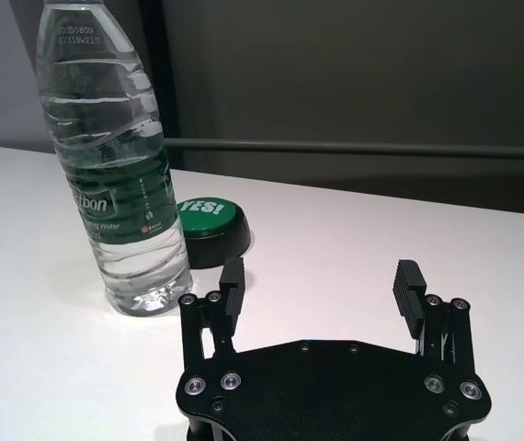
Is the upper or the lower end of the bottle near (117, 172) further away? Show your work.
Ends: upper (68, 0); lower (157, 313)
Axis, lower to upper (right, down, forward): [-0.06, -0.86, -0.51]
Result: The lower end
